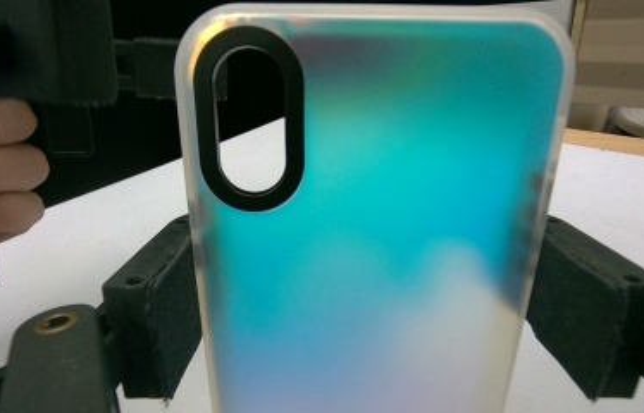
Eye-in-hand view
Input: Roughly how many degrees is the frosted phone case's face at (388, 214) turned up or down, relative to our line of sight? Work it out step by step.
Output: Normal (right, down, forward): [0.06, 0.32, -0.94]
Result: down by 21 deg
